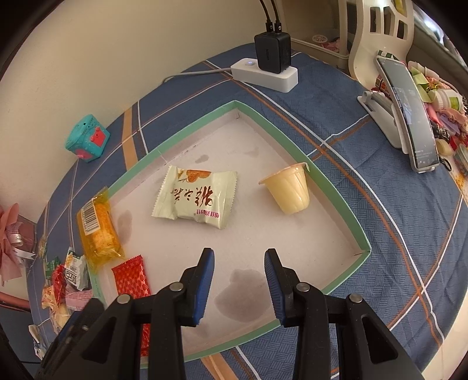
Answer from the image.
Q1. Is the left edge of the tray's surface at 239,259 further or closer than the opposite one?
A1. Further

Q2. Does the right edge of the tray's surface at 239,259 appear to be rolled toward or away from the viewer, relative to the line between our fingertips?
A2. Toward the viewer

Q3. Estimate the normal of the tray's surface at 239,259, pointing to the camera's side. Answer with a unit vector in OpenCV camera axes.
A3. (-0.24, -0.42, -0.88)

